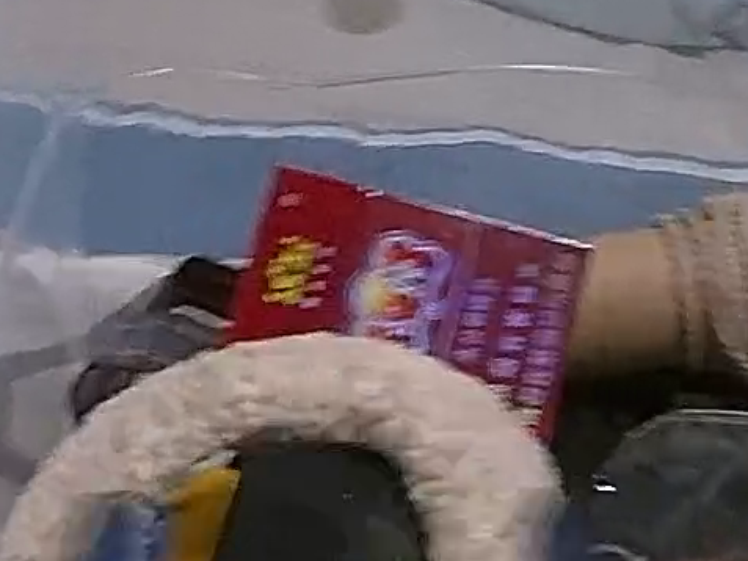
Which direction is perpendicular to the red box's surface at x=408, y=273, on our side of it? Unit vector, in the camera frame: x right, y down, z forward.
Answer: (-0.02, -0.22, -0.98)
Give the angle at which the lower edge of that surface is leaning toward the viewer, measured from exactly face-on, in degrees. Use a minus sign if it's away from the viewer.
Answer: 13
